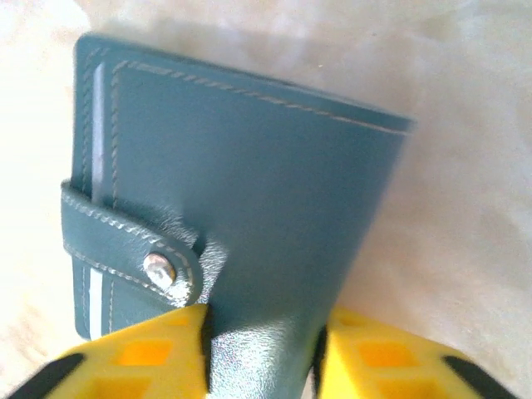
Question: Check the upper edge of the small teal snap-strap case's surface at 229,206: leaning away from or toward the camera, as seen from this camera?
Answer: Toward.

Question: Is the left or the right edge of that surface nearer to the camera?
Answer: Right.

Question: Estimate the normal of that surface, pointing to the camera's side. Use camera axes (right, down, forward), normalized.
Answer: [-0.31, 0.25, -0.92]

